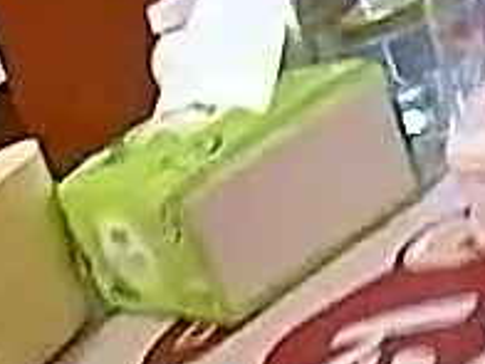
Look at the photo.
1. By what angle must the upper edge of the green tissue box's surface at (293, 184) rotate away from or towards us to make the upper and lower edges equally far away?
0°
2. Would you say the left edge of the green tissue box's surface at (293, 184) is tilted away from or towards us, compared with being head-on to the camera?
towards us
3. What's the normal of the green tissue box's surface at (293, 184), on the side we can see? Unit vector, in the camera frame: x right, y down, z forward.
x=0.43, y=-0.01, z=-0.90
